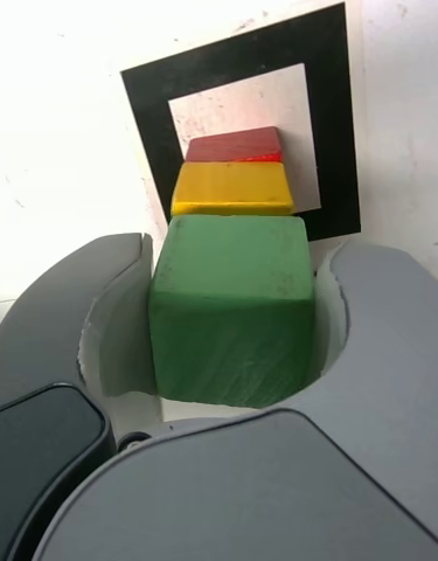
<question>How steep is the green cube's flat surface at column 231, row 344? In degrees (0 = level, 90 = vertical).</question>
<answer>5°</answer>
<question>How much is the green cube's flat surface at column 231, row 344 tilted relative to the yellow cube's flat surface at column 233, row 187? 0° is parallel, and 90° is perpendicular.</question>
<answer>83°</answer>
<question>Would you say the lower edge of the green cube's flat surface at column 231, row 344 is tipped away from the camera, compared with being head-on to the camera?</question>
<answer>Yes</answer>
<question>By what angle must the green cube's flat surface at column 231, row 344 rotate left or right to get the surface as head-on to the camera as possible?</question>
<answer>Turn it left by 1°</answer>
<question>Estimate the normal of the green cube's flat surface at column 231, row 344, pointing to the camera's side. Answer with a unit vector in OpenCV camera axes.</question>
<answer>[-0.01, 0.48, -0.87]</answer>
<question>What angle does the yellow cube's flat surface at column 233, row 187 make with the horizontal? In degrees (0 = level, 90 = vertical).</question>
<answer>87°</answer>
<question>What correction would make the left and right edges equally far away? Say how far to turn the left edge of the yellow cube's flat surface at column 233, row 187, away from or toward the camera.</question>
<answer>Turn it toward the camera by 1°</answer>
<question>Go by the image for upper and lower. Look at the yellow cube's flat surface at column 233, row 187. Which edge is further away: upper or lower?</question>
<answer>The upper edge</answer>
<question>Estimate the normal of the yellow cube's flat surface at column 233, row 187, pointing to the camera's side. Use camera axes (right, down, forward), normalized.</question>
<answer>[-0.01, -0.81, -0.59]</answer>
